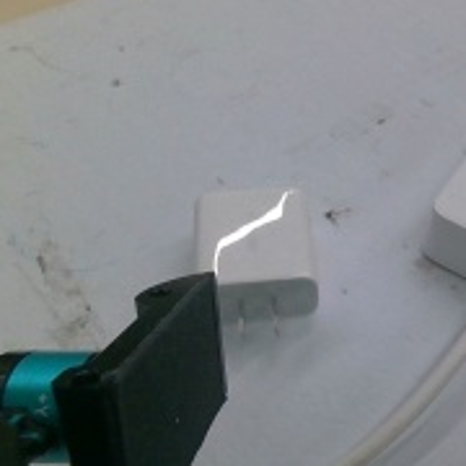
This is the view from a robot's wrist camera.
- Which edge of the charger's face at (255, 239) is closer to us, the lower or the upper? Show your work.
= Normal (right, down, forward): [-0.15, -0.64, -0.75]
Result: lower
